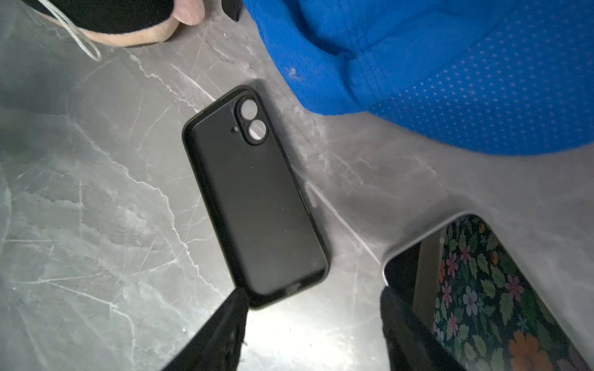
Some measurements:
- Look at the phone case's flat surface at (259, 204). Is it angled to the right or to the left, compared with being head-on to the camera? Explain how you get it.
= Normal (right, down, forward): [-0.24, -0.04, -0.97]
Result: to the left
